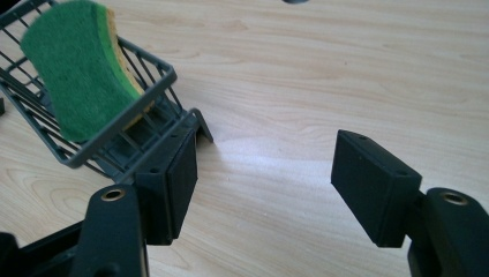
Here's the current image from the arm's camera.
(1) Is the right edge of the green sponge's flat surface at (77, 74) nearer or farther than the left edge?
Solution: Nearer.
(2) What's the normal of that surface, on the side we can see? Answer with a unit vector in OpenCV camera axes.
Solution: (-0.23, 0.13, -0.97)
